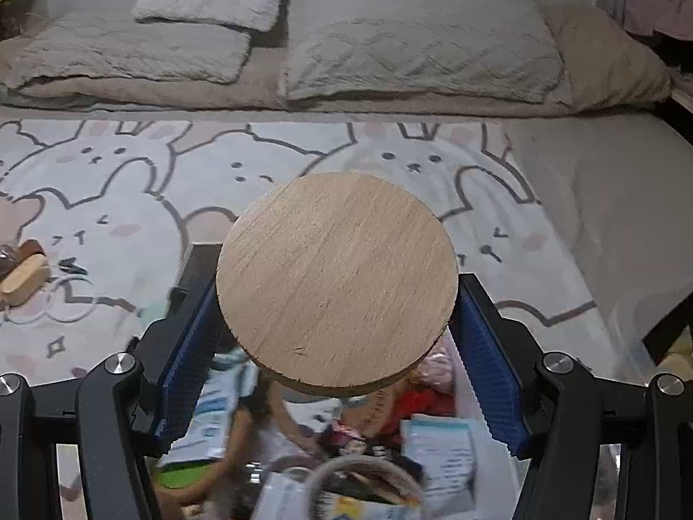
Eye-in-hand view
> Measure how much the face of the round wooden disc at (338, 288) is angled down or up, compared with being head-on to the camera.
23 degrees up
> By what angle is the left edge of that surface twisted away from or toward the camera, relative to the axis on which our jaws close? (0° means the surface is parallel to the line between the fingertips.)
1 degree away from the camera
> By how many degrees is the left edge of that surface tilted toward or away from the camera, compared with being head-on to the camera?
1 degree away from the camera
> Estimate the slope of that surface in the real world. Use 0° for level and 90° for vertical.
17 degrees
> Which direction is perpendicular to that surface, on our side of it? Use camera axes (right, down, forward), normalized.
[0.01, -0.45, -0.89]
